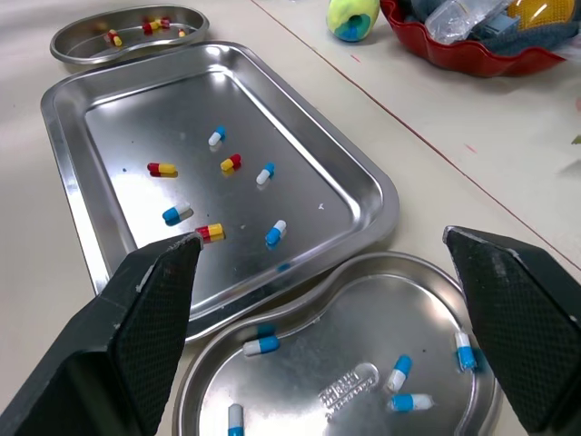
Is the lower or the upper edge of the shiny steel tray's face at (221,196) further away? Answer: the upper edge
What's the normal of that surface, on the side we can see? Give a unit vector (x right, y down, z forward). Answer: [0.01, -0.62, -0.78]
